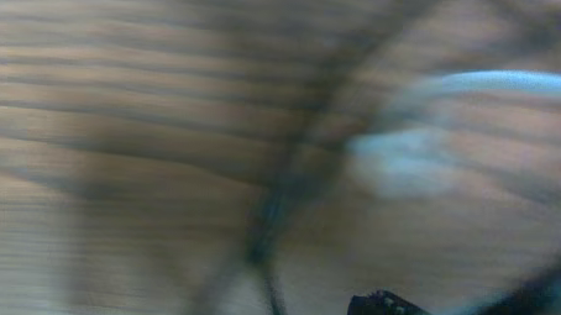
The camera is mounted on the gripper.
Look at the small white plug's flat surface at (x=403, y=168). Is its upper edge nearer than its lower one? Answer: No
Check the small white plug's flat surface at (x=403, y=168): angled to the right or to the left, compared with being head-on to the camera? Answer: To the right
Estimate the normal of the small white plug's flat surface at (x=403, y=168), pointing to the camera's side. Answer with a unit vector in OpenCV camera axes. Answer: [0.18, -0.20, -0.96]
